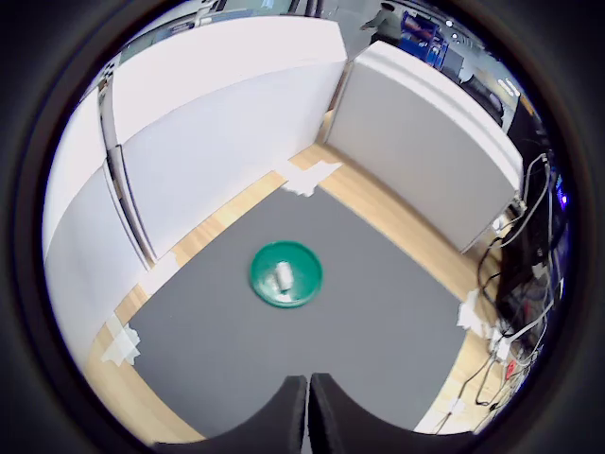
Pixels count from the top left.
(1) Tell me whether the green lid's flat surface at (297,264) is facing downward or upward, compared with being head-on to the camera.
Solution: Up.
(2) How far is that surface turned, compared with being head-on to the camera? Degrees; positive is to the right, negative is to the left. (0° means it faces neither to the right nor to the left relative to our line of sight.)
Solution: 10
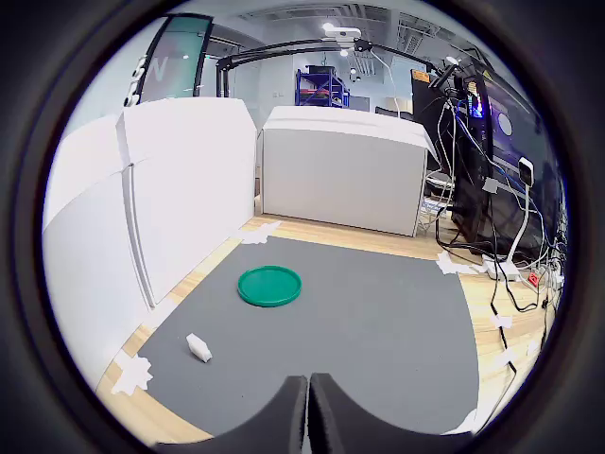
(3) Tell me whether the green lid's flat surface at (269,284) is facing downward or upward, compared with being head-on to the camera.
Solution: Up.
